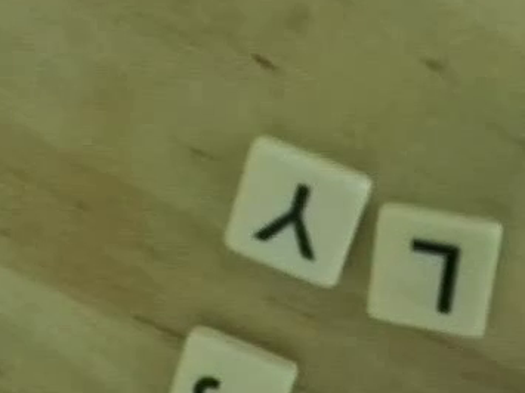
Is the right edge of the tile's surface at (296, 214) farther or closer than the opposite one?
closer
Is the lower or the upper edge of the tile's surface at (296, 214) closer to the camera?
the upper edge
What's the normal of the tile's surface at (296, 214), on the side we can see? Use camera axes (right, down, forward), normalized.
(-0.28, 0.27, -0.92)
